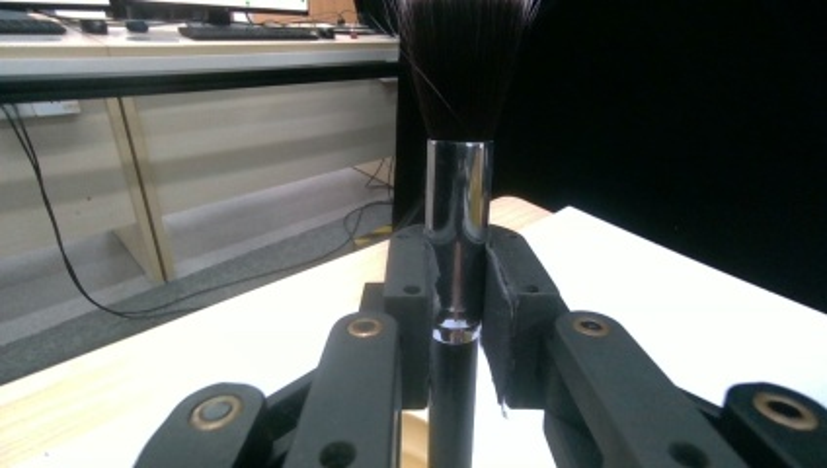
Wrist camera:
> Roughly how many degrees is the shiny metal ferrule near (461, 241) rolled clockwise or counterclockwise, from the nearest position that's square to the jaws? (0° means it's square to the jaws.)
counterclockwise by 1 degree
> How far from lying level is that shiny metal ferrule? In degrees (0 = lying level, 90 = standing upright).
68 degrees
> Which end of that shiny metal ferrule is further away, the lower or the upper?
the lower end
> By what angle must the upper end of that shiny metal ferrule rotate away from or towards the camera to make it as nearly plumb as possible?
turn it towards the camera by 21 degrees
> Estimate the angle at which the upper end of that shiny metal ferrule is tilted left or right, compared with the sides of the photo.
0 degrees
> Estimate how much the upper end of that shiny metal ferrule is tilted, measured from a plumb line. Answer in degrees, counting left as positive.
7
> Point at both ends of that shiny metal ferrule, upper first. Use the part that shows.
(461, 141) and (460, 343)
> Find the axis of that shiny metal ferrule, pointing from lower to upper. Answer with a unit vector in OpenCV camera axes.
x=-0.01, y=-0.99, z=-0.14
